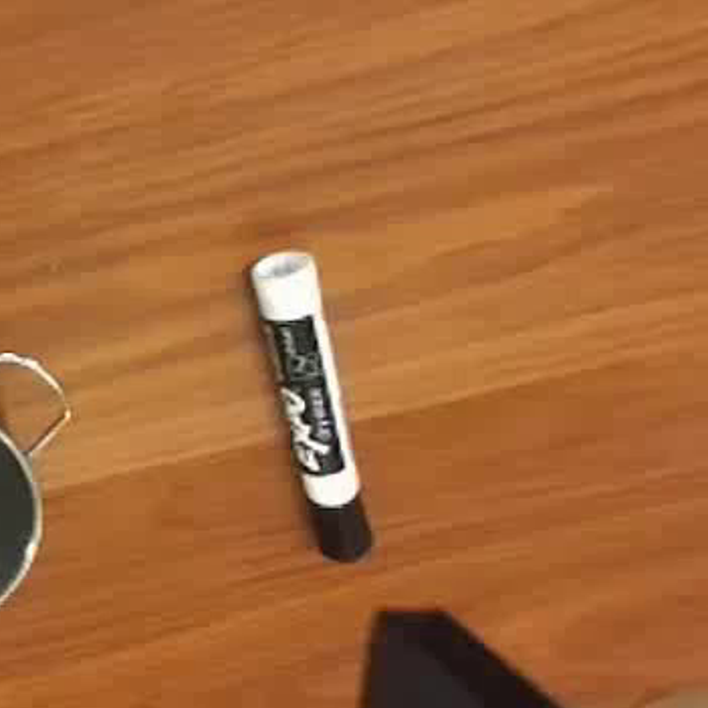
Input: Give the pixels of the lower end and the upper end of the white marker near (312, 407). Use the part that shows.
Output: (346, 563) and (277, 252)
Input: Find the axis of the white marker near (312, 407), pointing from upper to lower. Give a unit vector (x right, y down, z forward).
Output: x=0.16, y=0.80, z=0.58
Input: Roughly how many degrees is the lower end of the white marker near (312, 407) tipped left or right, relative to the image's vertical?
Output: Right by 13°.
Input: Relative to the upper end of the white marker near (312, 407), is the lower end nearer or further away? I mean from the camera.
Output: Further away.
